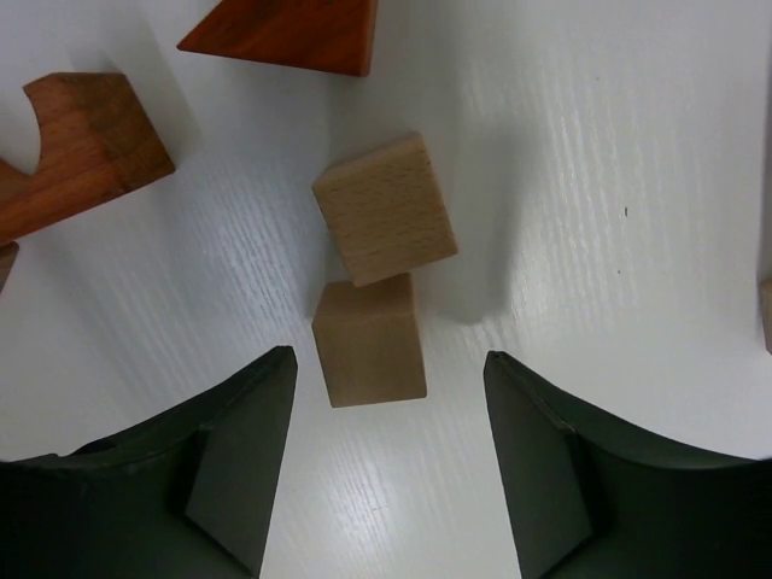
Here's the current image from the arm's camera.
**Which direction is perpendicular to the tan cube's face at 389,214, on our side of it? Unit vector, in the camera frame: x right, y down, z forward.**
(-0.01, 0.41, -0.91)

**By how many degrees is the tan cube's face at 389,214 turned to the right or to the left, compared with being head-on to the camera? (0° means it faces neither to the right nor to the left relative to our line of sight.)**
0°

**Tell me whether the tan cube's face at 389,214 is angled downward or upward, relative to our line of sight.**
Down

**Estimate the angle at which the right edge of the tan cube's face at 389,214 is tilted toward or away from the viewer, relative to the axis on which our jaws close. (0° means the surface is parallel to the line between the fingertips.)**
0°

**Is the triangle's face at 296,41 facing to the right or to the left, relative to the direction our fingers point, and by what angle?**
0°

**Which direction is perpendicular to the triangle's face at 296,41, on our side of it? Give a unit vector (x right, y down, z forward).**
(0.00, 0.47, -0.88)

